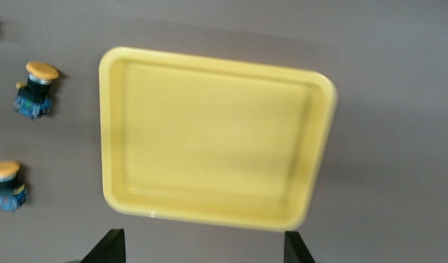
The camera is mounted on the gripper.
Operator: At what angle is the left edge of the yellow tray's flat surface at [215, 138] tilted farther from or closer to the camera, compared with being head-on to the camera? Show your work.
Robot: Normal (right, down, forward): x=-0.03, y=0.31, z=-0.95
Result: Farther by 3°.
